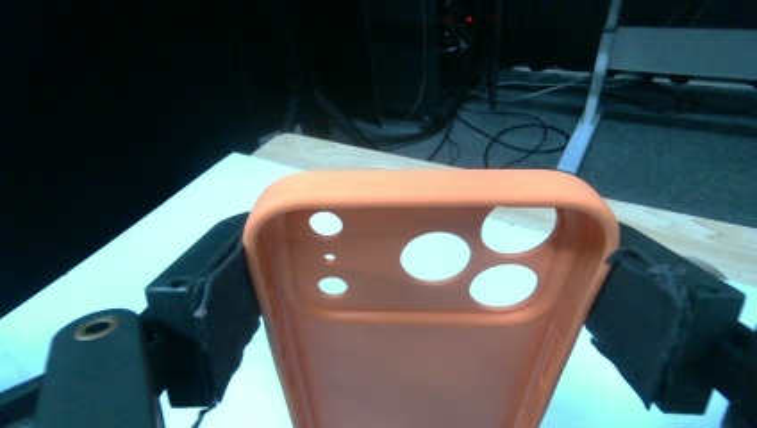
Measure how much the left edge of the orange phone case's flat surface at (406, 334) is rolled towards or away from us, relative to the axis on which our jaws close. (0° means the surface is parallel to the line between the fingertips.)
Away by 3 deg
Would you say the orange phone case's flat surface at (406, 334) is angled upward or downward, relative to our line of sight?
Down
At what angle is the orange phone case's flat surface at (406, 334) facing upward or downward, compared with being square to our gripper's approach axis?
Down by 9 deg
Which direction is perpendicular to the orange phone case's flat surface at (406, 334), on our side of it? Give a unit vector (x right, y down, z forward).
x=-0.04, y=0.45, z=-0.89
